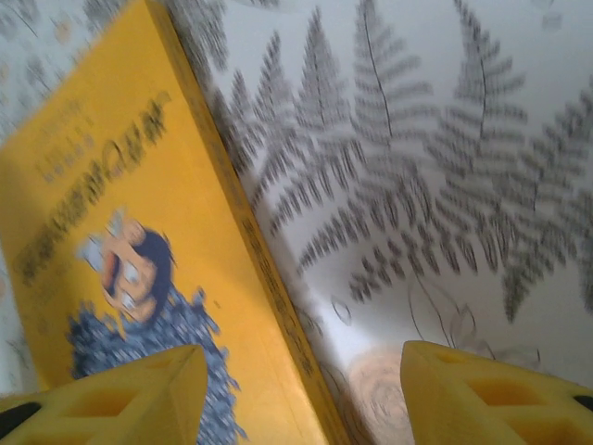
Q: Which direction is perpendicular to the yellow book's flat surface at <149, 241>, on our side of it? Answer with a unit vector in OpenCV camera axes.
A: x=-0.45, y=-0.04, z=-0.89
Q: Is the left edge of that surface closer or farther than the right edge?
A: farther
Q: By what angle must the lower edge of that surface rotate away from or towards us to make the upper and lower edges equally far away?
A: 0°
